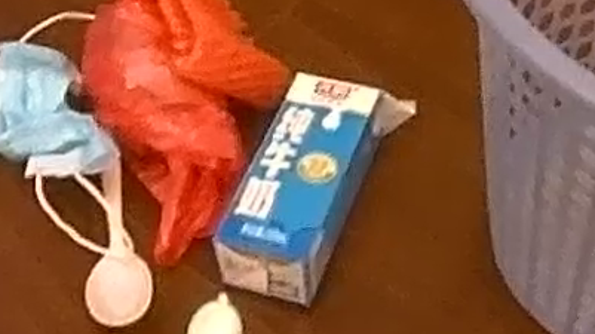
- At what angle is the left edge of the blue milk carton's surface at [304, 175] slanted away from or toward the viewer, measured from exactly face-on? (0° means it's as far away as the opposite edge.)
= Away by 3°
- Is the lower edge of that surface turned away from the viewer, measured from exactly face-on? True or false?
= False
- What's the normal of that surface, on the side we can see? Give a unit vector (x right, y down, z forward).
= x=-0.04, y=-0.64, z=-0.77
